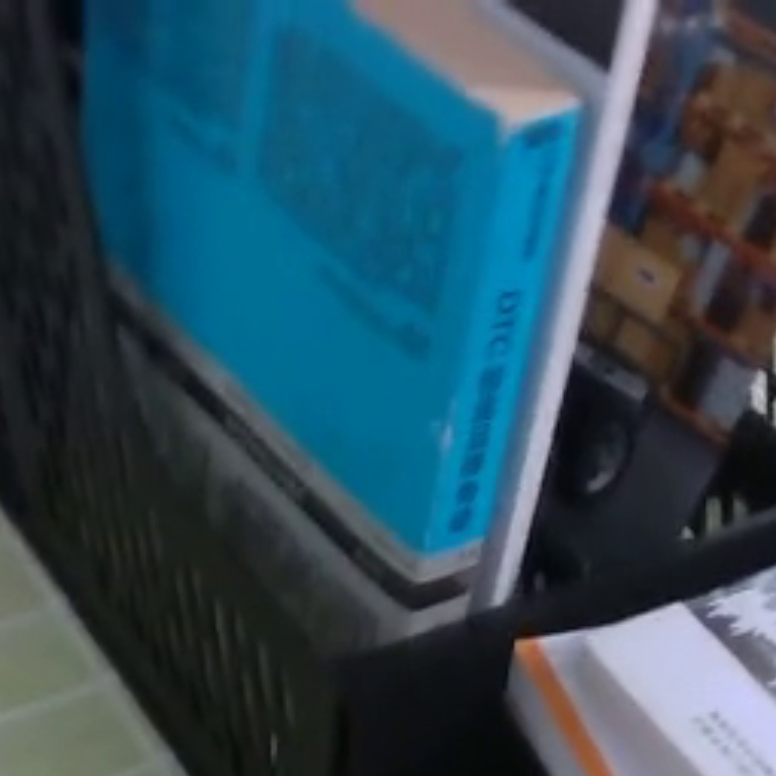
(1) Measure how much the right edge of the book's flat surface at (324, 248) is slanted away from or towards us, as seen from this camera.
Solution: towards us by 57 deg
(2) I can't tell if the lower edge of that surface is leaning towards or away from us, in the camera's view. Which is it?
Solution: away from us
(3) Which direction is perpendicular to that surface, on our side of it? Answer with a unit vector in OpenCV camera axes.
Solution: [-0.81, 0.21, -0.54]
